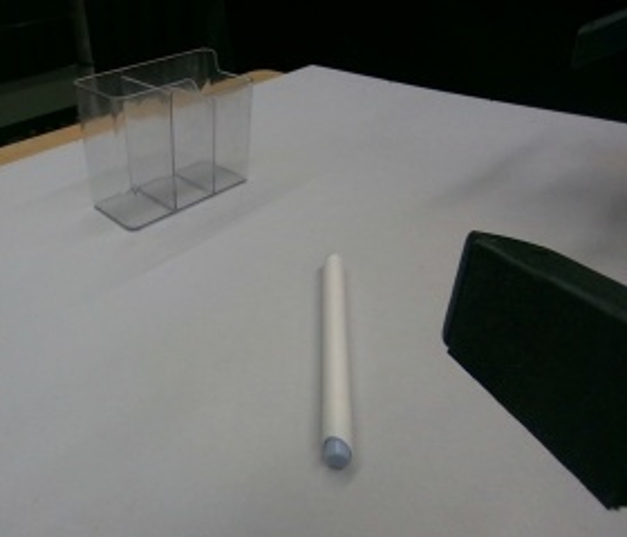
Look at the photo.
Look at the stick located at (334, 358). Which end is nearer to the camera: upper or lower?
the lower end
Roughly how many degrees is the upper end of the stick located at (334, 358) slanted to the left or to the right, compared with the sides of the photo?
1 deg to the left
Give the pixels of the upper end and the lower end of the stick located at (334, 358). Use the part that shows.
(332, 254) and (336, 469)
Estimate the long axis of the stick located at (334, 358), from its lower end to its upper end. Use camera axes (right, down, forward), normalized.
x=0.02, y=-0.59, z=0.81
